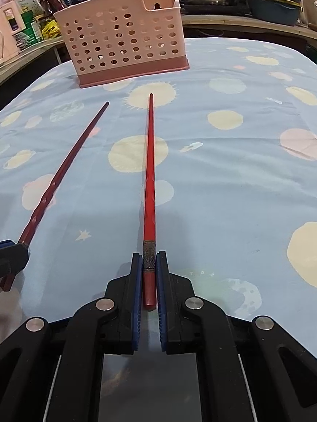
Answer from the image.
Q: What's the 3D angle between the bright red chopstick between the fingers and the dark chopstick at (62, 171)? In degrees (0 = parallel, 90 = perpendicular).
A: 12 deg.
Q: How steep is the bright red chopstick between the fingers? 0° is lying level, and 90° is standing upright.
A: 2 deg.
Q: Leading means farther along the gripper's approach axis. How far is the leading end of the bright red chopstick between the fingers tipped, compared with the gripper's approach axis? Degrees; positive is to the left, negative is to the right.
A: 0
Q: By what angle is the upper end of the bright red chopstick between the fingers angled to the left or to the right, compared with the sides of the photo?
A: 0 deg.
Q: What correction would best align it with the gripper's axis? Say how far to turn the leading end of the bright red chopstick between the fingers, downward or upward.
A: Turn it 36 deg downward.
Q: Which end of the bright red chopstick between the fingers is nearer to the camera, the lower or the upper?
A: The lower end.
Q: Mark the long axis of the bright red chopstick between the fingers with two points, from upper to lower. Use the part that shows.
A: (150, 93) and (149, 310)
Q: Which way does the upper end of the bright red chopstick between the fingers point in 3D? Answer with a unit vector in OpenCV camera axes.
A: (-0.02, -0.80, 0.61)
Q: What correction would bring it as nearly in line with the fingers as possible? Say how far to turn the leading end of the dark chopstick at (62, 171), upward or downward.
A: Turn it 40 deg downward.
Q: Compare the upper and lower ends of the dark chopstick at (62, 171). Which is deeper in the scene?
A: The upper end.
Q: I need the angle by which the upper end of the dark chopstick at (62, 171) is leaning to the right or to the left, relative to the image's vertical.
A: 31 deg to the right.
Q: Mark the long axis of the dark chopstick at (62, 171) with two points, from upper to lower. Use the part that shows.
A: (108, 102) and (23, 245)
